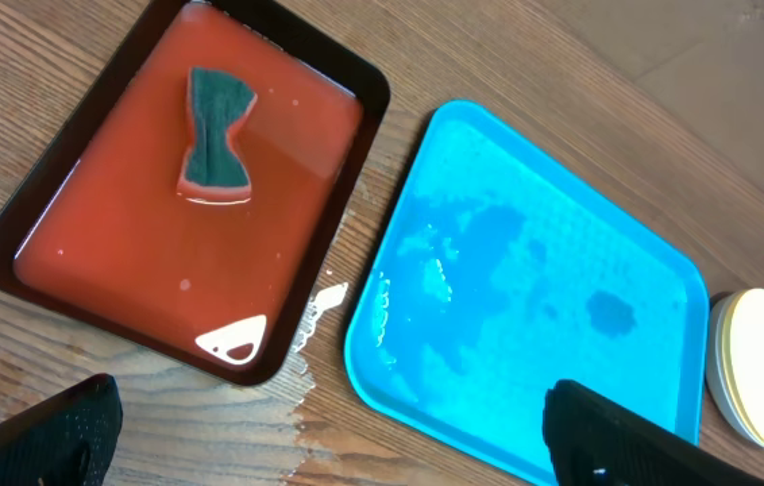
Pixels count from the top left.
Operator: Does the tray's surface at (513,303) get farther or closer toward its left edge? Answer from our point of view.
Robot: closer
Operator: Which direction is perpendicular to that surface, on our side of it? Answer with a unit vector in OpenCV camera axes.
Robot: x=0.47, y=-0.19, z=-0.86
